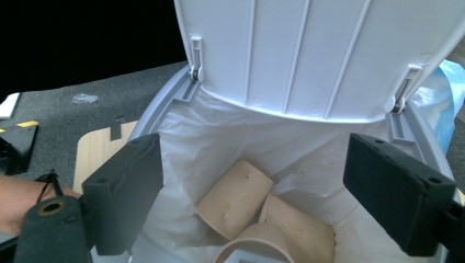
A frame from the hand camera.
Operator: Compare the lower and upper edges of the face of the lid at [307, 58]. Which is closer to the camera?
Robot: Upper.
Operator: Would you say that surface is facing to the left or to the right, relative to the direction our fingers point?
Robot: Left.
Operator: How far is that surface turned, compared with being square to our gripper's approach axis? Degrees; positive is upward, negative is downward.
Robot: -23
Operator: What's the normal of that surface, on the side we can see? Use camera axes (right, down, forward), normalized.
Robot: (-0.26, 0.63, -0.74)
